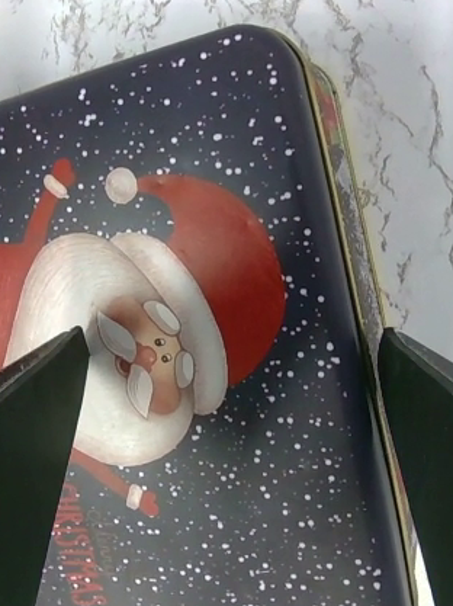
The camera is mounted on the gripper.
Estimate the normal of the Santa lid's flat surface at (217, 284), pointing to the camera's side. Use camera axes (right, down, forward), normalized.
x=-0.32, y=0.23, z=-0.92
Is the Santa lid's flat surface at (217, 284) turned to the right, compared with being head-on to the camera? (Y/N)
N
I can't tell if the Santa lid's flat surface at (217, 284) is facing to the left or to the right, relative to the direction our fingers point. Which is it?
Left.
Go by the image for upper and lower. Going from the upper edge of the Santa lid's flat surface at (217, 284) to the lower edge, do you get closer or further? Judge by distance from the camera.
Further.
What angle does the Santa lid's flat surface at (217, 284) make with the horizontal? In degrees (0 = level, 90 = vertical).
3°.
